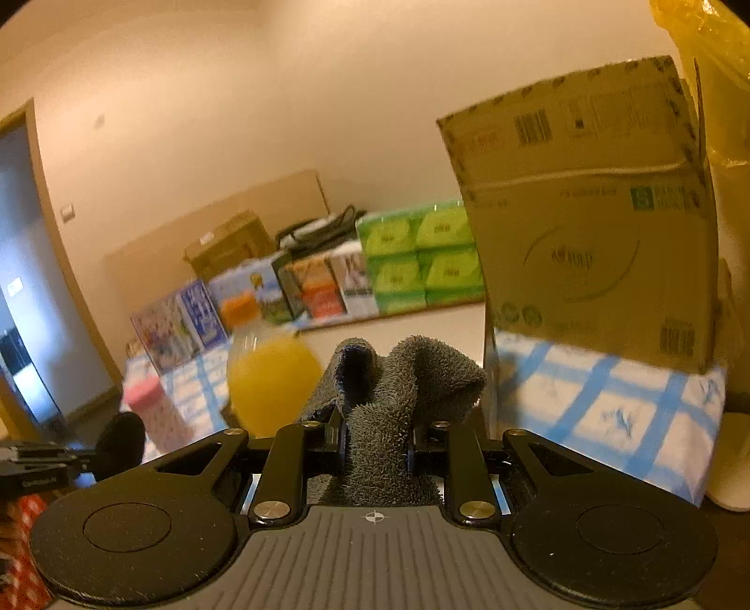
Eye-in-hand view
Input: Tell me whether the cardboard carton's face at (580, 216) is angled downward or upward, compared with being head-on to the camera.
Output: down
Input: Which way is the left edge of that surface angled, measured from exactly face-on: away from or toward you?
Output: away
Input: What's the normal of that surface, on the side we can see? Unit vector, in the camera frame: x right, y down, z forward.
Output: [-0.79, 0.45, -0.42]
